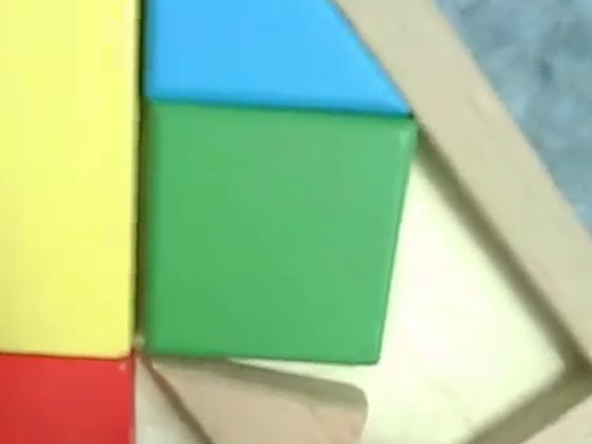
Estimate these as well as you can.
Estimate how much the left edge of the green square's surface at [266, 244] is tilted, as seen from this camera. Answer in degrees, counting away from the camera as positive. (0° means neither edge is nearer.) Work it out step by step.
Normal (right, down, forward): x=0.04, y=0.20, z=-0.98
Result: 0
